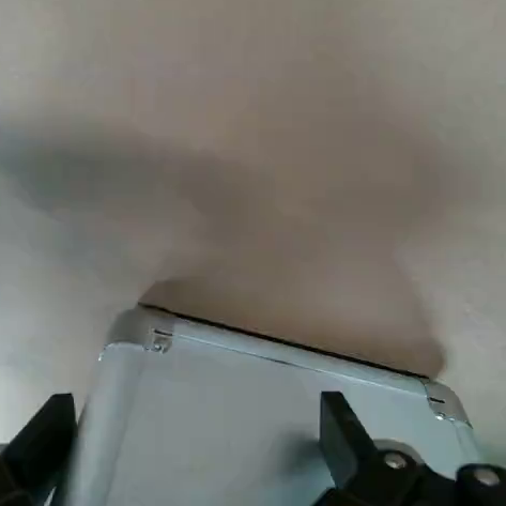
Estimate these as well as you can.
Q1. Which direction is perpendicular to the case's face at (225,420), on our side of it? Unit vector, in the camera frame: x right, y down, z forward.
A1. x=0.36, y=-0.63, z=-0.69

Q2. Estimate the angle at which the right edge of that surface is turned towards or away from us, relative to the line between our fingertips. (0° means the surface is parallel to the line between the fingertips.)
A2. away from us by 19°

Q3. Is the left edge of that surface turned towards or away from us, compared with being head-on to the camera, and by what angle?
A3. towards us by 20°

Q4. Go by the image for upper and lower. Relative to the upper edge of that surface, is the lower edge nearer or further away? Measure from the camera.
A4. nearer

